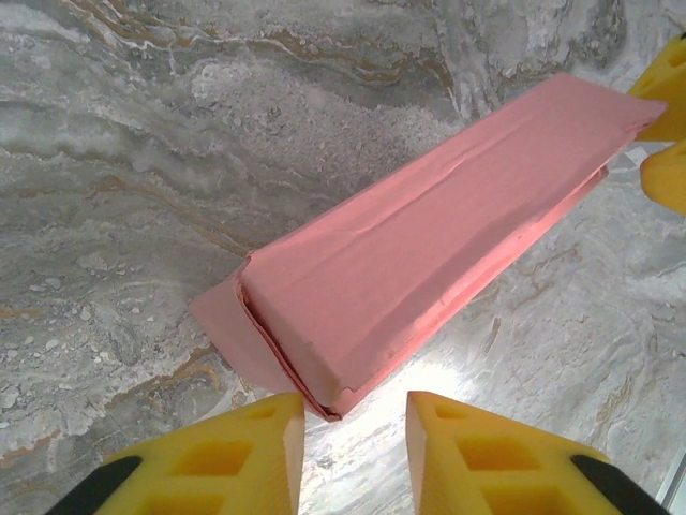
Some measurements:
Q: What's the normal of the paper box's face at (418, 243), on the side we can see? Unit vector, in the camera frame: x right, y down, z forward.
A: x=0.07, y=-0.57, z=-0.82
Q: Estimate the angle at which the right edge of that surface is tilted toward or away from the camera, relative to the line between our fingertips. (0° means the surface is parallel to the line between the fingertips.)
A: 5° away.
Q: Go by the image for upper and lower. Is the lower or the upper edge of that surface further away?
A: Upper.
